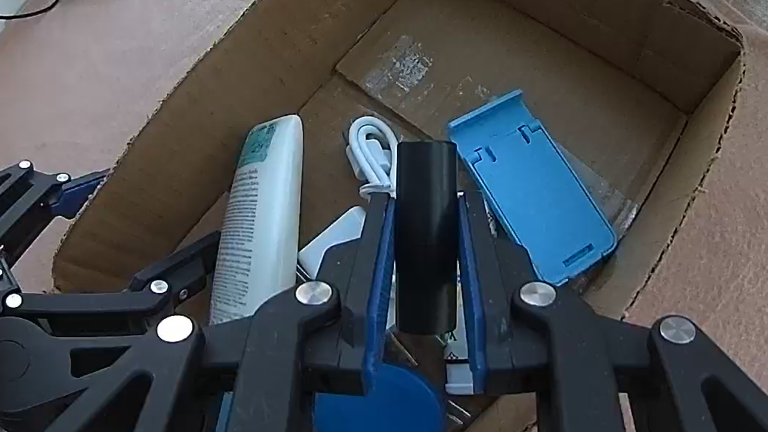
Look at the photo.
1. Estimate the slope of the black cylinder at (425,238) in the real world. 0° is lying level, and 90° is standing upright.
15 deg
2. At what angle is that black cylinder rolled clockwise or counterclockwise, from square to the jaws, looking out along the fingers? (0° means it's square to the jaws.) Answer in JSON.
{"direction": "counterclockwise", "degrees": 1}
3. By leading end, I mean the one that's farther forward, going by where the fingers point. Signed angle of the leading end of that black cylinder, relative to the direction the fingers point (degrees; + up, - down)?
63
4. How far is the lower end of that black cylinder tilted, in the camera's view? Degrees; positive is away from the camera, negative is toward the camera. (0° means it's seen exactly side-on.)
7
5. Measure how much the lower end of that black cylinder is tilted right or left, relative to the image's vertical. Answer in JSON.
{"direction": "right", "degrees": 1}
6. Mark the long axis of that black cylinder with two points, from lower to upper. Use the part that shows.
(426,335) and (423,141)
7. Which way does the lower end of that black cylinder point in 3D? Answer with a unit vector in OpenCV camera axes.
x=0.01, y=1.00, z=0.07
